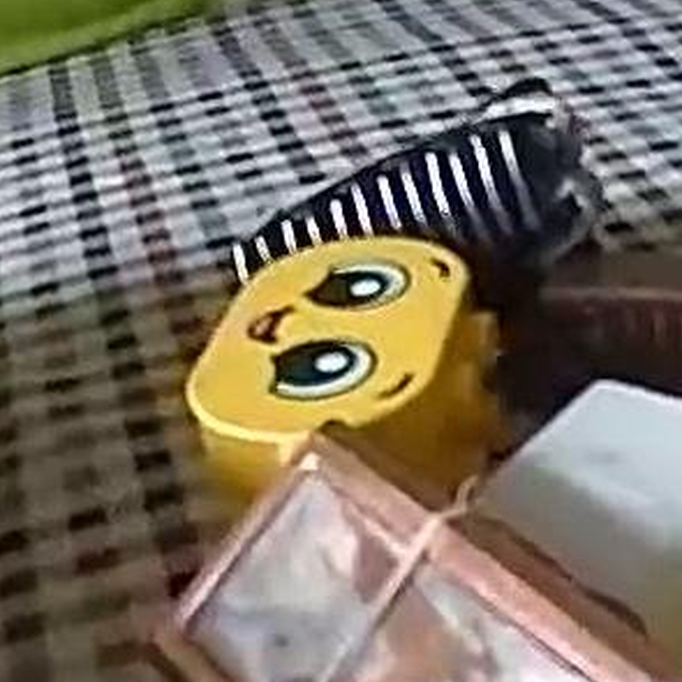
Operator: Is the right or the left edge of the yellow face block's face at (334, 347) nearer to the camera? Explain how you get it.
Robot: Normal (right, down, forward): x=-0.14, y=-0.86, z=-0.49
Result: Right.
